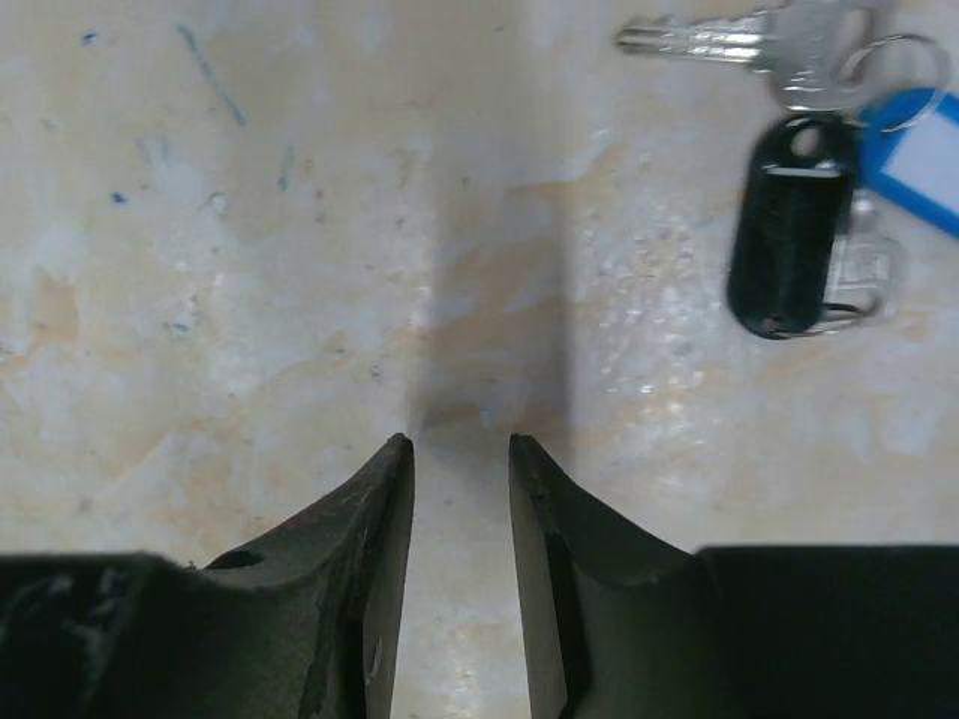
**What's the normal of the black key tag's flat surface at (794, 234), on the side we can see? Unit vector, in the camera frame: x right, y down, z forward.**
(-0.17, 0.30, -0.94)

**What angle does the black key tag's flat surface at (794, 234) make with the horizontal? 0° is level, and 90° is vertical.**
4°.

